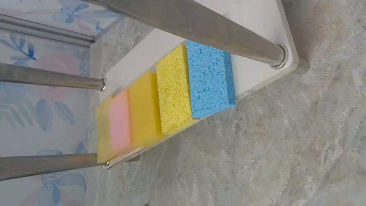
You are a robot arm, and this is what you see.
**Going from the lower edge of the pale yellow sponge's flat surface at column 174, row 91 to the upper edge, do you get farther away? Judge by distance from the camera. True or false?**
true

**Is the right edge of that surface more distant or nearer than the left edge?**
nearer

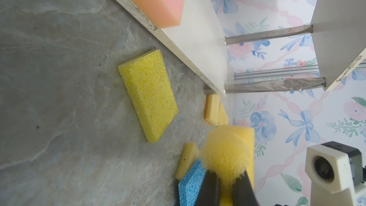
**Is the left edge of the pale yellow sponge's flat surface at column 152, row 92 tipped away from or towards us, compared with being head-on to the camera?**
towards

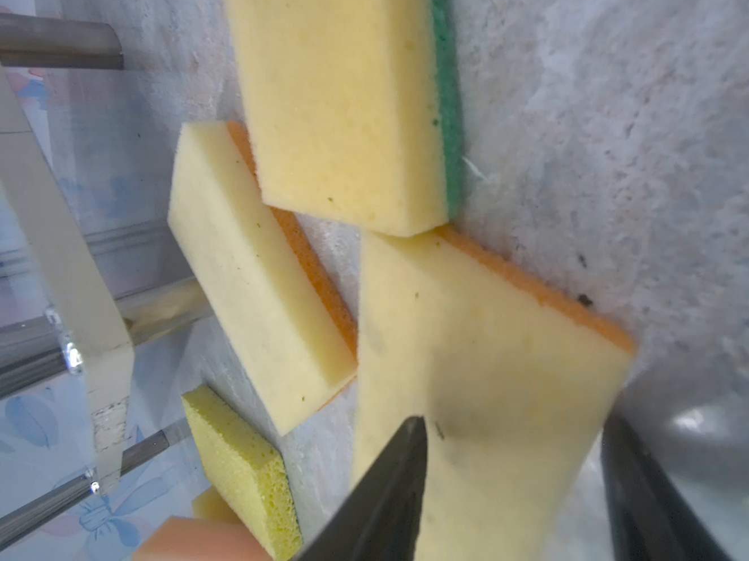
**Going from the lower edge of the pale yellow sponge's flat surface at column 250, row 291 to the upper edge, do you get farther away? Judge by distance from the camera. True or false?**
false

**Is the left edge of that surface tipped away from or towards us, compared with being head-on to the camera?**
away

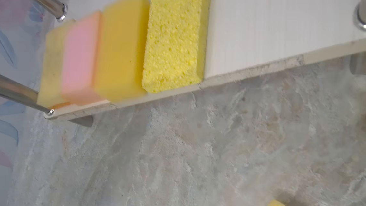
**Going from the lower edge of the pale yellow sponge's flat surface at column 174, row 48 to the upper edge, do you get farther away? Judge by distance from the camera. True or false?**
true

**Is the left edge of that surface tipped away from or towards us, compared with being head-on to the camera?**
away

